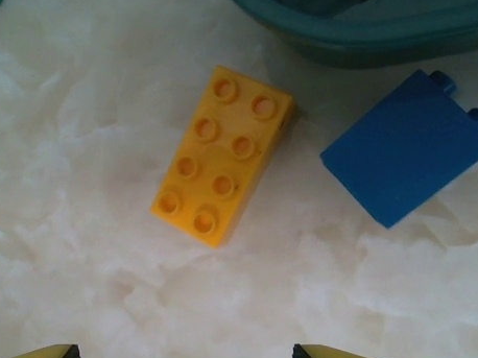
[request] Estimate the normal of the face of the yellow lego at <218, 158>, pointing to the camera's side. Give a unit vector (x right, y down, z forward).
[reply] x=-0.19, y=-0.05, z=-0.98
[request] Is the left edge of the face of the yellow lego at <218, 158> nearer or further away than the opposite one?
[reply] further away
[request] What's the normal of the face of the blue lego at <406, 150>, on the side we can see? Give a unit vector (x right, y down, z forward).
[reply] x=-0.23, y=-0.04, z=-0.97
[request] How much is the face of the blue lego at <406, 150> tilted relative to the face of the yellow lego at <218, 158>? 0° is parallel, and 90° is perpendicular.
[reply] 3°
